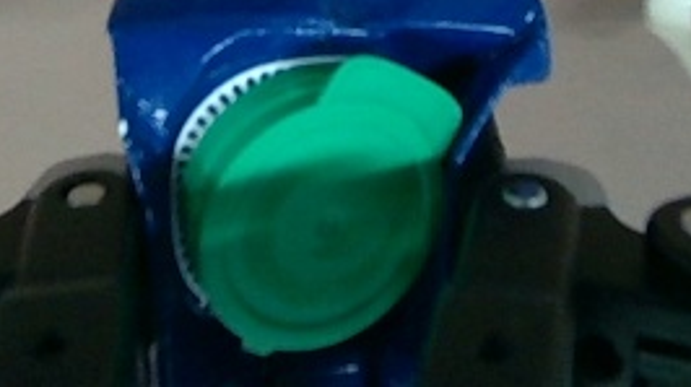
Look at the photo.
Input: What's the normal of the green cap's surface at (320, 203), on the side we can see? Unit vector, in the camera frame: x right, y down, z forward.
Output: (0.16, 0.49, -0.86)
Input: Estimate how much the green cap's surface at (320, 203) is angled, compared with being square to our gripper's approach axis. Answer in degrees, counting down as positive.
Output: 3
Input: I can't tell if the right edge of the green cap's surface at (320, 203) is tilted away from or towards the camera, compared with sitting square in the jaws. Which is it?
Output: away
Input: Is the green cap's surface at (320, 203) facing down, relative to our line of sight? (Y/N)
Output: Y
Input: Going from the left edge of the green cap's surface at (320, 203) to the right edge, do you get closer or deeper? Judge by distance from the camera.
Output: deeper
